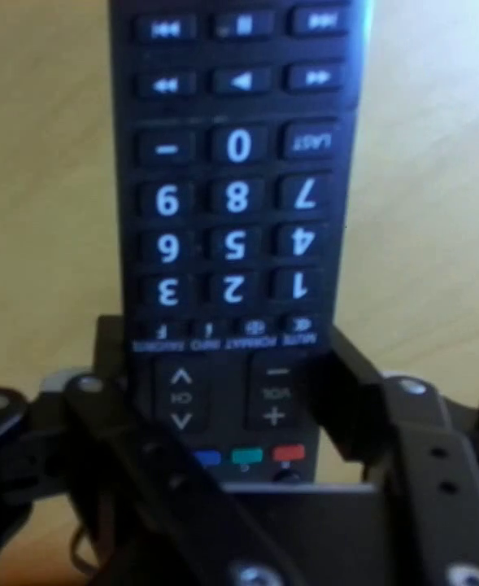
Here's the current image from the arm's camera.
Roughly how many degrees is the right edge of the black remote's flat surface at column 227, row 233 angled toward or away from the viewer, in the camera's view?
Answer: away by 8 degrees
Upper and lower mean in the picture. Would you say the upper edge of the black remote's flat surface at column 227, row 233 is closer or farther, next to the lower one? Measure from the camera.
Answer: closer
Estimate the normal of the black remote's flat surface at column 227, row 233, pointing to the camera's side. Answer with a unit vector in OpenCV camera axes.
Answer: (0.14, 0.35, -0.93)
